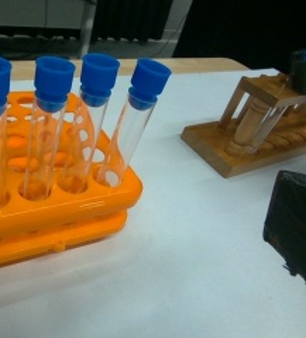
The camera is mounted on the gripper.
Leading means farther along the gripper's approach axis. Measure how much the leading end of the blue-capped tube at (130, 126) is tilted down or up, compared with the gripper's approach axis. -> 62 deg down
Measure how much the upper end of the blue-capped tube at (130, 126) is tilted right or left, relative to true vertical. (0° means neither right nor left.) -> 4 deg right
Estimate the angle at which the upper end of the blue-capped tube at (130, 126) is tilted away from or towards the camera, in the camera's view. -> 35 deg towards the camera
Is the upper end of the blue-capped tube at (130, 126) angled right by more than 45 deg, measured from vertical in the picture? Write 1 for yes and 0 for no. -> 0
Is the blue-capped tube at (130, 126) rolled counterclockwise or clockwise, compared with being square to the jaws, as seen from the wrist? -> clockwise
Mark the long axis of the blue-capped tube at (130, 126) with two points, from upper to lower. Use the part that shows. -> (157, 61) and (105, 185)
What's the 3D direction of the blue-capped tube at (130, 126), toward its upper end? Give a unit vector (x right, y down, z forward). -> [0.37, -0.69, -0.63]
